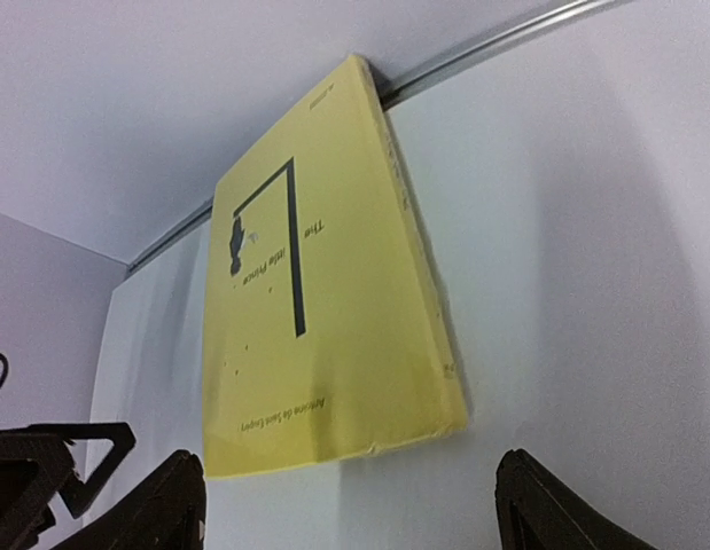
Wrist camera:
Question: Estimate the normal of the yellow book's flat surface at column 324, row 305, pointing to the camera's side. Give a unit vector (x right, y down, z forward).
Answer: [-0.66, -0.32, -0.68]

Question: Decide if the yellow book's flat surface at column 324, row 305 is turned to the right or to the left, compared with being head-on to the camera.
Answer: Left

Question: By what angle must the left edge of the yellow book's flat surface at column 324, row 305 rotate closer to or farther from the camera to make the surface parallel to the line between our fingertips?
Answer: Turn it closer to the camera by 41°

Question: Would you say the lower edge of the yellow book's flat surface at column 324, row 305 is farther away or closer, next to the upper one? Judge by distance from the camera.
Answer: Closer

